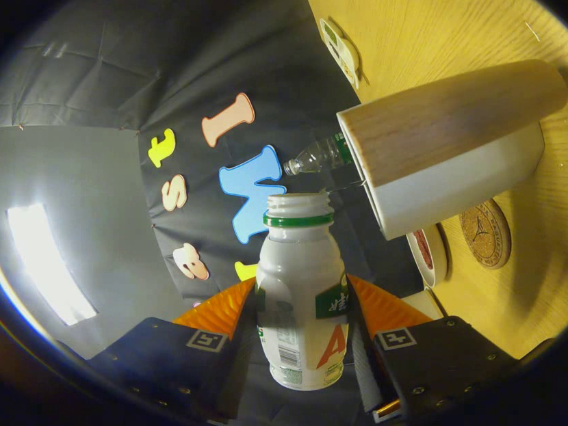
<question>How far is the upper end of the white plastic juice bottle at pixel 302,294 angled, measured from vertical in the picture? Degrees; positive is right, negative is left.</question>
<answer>-4</answer>
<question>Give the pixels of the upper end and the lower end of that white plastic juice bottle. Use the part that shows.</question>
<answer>297,193 and 310,389</answer>
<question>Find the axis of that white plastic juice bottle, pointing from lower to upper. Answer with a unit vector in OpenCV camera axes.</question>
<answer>x=-0.04, y=-1.00, z=0.02</answer>
